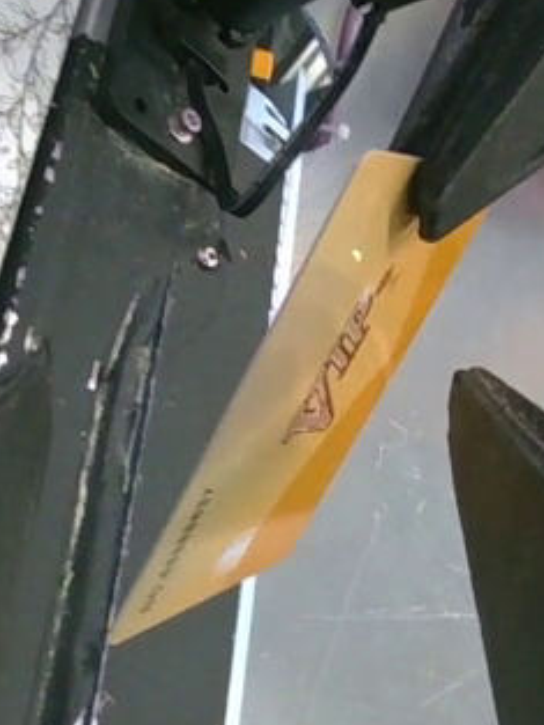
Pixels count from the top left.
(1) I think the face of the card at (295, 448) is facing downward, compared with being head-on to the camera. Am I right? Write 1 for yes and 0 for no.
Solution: 1
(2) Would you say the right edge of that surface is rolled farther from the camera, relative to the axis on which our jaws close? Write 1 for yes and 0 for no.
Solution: 1
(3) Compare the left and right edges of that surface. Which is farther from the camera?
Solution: right
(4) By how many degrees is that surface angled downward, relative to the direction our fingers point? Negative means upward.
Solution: -13
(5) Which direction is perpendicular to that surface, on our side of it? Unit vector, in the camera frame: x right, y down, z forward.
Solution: x=0.61, y=0.55, z=-0.57
